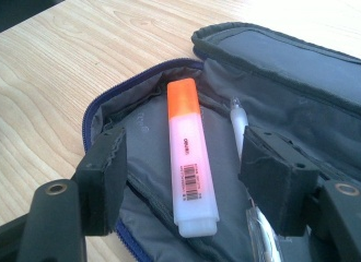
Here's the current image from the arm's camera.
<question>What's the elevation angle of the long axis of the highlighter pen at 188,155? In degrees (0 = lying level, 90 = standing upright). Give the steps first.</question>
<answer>Ends: upper 179,79; lower 198,236
Axis, lower to upper (right, down, forward): x=-0.08, y=-0.81, z=0.58
Up: x=-0.06, y=-0.58, z=-0.81
Result: 1 degree</answer>
